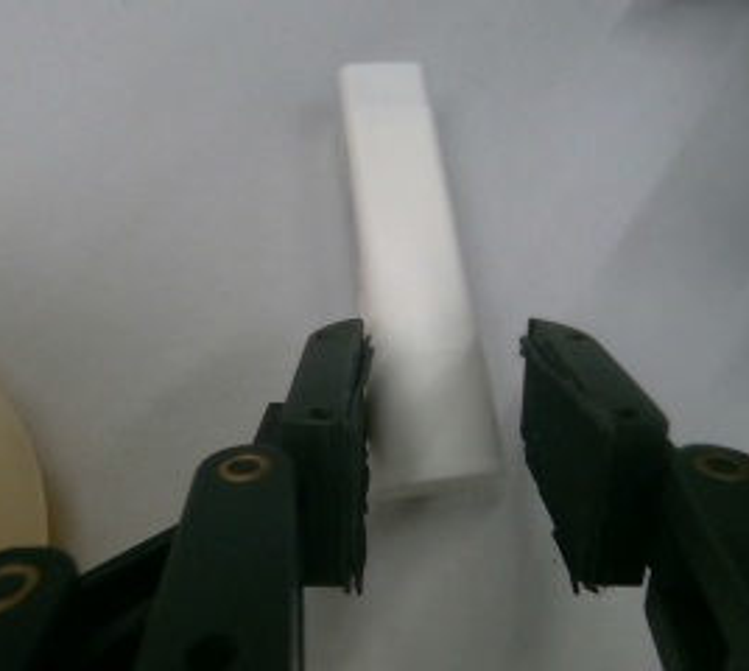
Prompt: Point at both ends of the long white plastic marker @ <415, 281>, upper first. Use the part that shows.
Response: <384, 59> and <443, 492>

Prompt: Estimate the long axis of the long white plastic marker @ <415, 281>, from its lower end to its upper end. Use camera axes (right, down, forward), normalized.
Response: (-0.09, -0.92, 0.39)

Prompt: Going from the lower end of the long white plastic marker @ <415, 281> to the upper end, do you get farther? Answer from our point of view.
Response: yes

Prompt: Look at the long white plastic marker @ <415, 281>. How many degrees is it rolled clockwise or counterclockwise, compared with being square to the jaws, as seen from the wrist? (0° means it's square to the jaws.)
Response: 8 degrees counterclockwise

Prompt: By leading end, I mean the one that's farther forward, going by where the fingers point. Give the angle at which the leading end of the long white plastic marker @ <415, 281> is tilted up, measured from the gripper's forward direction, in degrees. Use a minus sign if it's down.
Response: 49

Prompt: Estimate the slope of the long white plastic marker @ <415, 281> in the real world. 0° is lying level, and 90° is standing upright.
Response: 4 degrees

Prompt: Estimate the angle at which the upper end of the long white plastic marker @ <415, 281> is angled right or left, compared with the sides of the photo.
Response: 8 degrees left

